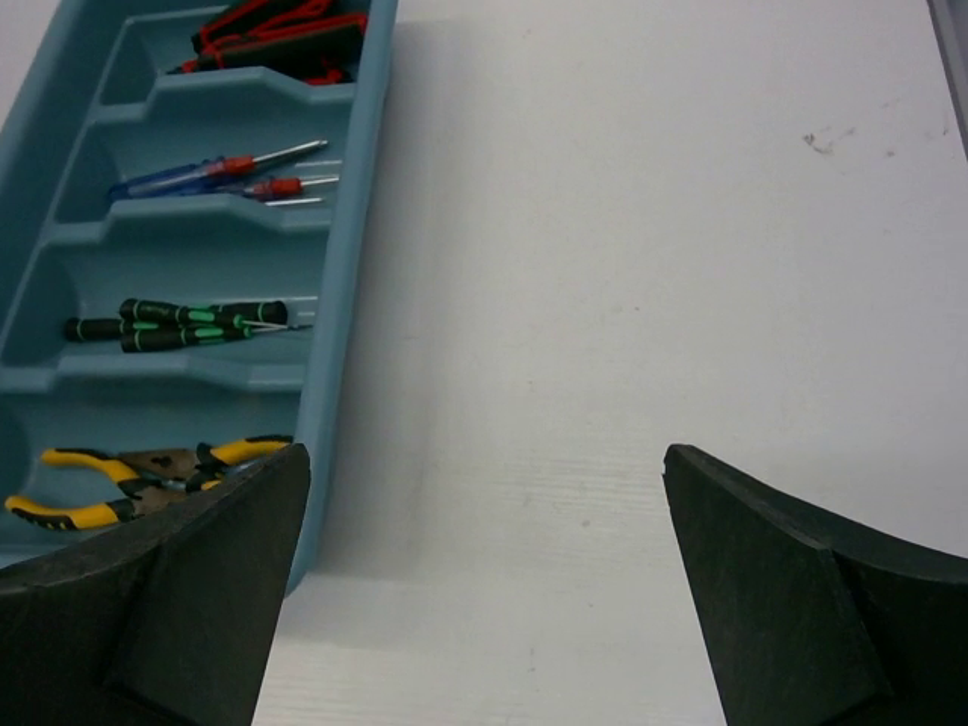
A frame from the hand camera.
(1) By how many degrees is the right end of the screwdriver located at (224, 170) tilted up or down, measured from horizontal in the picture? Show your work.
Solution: Ends: right (328, 145); left (109, 197)
Result: up by 13°
